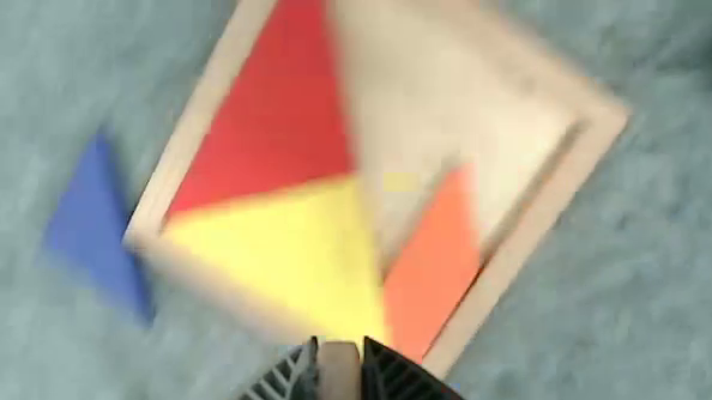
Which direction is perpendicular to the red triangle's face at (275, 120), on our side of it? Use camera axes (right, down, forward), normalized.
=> [-0.05, 0.14, -0.99]
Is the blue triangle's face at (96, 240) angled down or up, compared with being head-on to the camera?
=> down
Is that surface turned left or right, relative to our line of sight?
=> left
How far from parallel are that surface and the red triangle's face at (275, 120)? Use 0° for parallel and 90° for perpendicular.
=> 7 degrees
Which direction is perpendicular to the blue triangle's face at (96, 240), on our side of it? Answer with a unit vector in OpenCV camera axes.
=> [-0.17, 0.14, -0.97]
